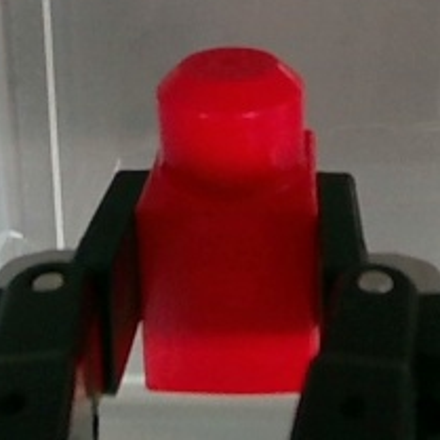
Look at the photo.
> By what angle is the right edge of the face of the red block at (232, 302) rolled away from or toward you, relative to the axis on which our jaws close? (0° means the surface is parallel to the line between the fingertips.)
toward by 1°
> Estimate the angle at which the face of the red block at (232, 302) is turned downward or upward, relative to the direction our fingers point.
down by 4°
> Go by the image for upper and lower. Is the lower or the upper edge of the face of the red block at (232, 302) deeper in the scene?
lower
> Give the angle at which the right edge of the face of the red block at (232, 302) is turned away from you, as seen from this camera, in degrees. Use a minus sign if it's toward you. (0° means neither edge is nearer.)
-5
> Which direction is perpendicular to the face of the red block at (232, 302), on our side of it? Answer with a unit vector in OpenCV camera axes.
x=-0.09, y=0.46, z=-0.88
